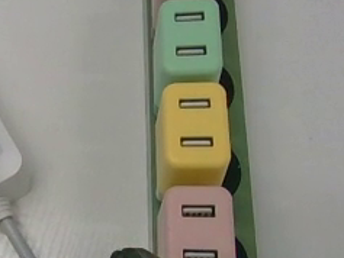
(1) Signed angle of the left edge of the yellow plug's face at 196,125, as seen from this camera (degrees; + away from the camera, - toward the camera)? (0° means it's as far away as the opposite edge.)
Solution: -5
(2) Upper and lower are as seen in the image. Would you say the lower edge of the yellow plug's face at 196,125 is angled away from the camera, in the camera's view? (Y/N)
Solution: N
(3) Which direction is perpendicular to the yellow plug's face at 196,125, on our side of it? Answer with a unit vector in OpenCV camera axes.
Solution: x=0.05, y=-0.47, z=-0.88
